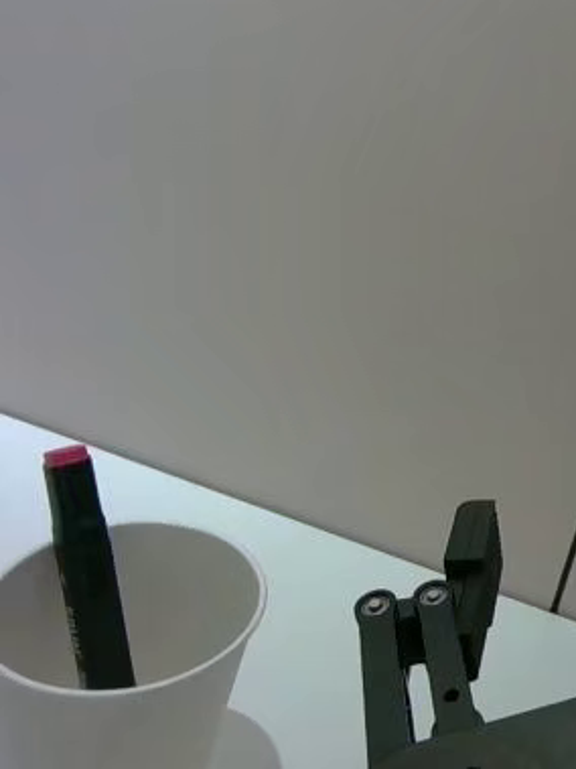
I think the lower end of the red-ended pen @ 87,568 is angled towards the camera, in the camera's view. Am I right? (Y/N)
N
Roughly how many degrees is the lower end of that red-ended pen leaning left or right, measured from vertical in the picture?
11° right
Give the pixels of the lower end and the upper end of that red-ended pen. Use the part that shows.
111,694 and 64,448
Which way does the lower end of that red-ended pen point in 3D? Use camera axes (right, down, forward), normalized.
[0.18, 0.98, 0.12]
